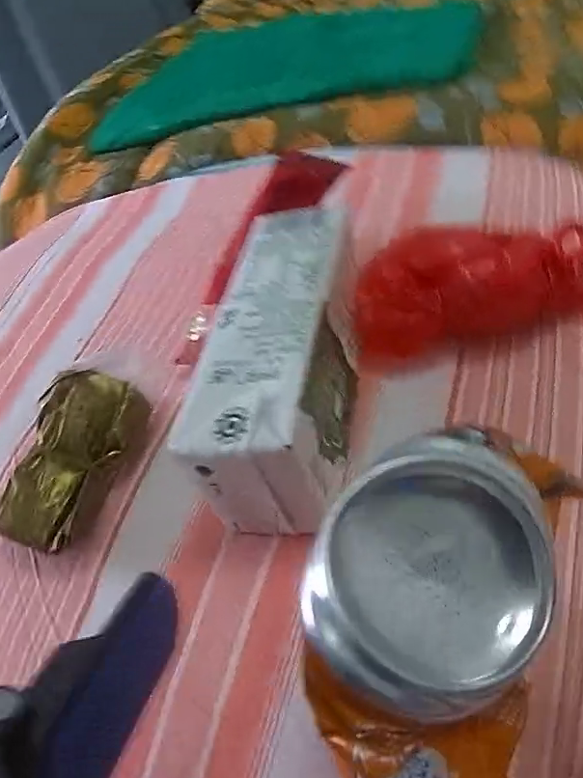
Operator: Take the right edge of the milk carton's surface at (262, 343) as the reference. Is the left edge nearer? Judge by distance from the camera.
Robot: No.
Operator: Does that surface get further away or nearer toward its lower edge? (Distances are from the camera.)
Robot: Nearer.
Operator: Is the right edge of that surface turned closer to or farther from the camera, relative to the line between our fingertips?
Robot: Closer.
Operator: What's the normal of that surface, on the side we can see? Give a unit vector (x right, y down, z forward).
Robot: [-0.25, -0.65, -0.72]
